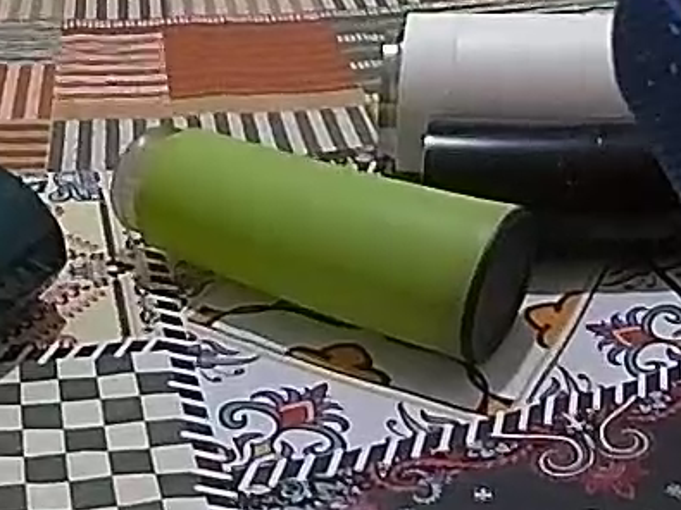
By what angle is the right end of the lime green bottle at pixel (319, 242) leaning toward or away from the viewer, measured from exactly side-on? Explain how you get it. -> Ends: right (521, 302); left (121, 168)
Axis, left to right (right, down, forward): (0.84, 0.31, -0.44)
Result: Toward by 29 degrees
